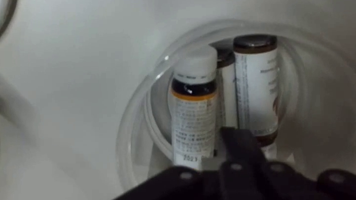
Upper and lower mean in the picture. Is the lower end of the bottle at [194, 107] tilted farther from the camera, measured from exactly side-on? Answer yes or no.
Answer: Yes
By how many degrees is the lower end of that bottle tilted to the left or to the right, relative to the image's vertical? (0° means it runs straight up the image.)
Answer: 1° left
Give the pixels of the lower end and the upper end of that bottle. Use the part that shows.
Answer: [192, 169] and [195, 45]
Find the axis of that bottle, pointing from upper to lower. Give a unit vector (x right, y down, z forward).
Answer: [0.00, 0.91, 0.41]
